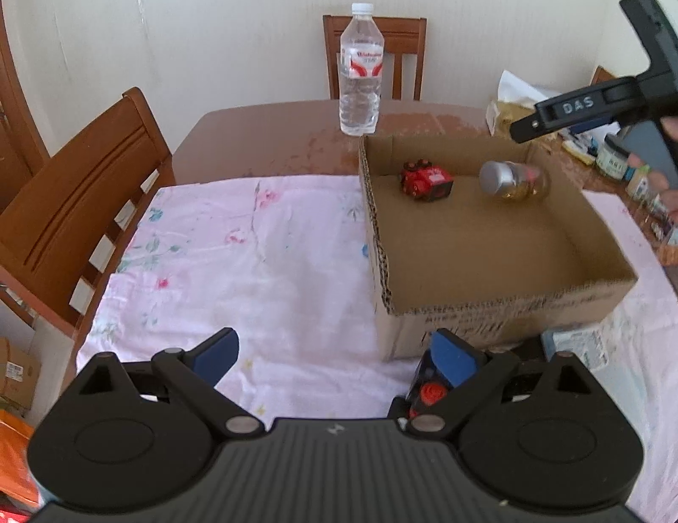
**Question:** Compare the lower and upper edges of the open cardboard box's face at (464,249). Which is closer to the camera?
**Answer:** the lower edge

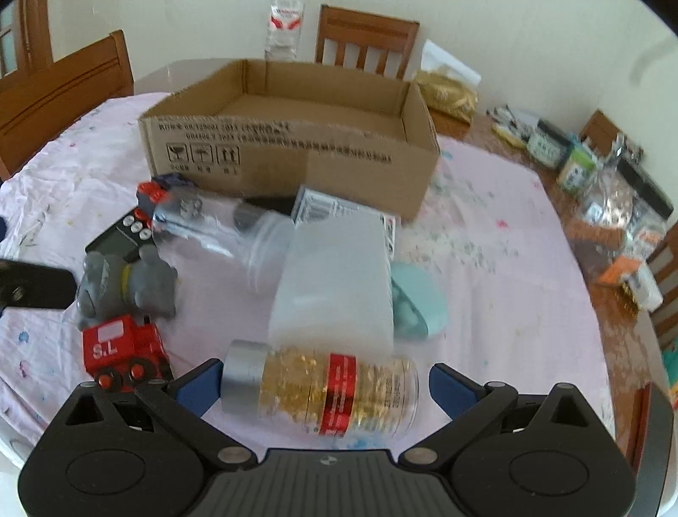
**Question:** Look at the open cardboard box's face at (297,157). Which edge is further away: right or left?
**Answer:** the left edge

